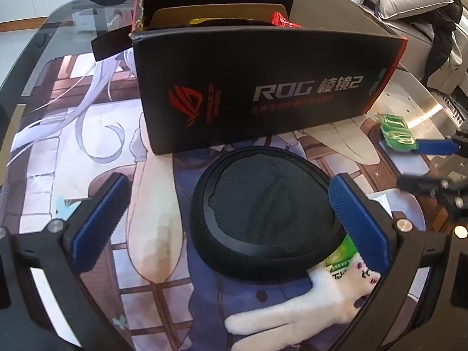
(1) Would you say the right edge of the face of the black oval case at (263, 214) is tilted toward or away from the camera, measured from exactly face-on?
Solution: Away.
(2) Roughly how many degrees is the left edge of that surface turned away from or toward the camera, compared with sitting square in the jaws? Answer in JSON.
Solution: {"direction": "toward", "degrees": 3}
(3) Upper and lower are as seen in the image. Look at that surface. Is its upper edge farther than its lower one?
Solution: Yes.
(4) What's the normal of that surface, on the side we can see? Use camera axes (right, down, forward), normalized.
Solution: x=0.08, y=-0.56, z=-0.83
